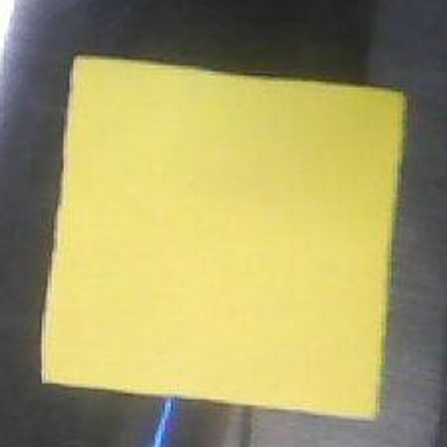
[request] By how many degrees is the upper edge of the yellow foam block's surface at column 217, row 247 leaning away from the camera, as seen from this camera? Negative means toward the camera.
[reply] 1
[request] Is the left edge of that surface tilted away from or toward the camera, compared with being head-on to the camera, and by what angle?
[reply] 2° away.
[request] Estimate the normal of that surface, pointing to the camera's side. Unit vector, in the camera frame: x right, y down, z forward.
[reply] [-0.03, -0.04, -1.00]
